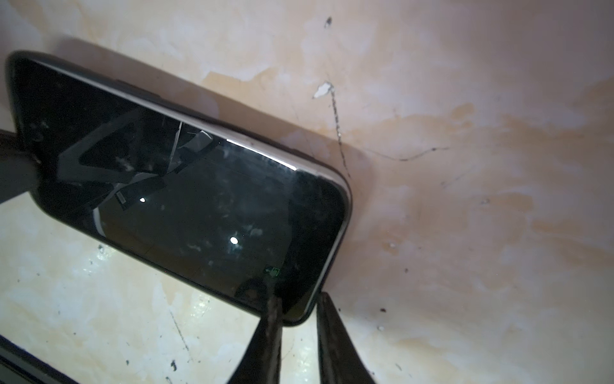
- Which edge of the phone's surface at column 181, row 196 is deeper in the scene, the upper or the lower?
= Lower
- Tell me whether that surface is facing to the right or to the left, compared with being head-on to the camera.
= Left
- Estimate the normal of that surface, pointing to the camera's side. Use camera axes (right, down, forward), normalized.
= (-0.15, 0.31, -0.94)
